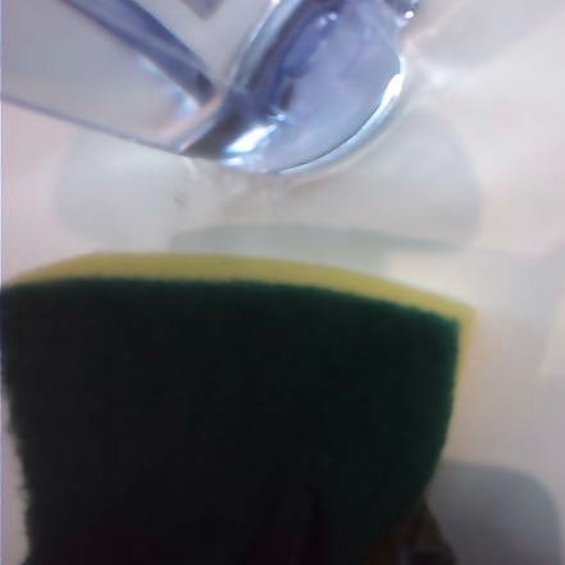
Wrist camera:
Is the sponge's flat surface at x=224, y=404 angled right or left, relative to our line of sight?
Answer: Left
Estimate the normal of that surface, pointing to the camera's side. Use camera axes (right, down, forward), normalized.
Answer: [-0.42, 0.02, -0.91]
